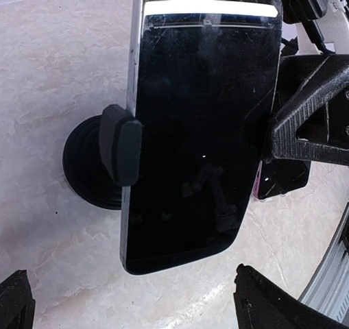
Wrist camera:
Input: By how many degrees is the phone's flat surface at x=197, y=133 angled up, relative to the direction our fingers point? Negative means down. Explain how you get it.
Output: Normal (right, down, forward): [0.41, 0.34, -0.85]
Fingers: [-0.17, -0.44, 0.88]
Result: 5
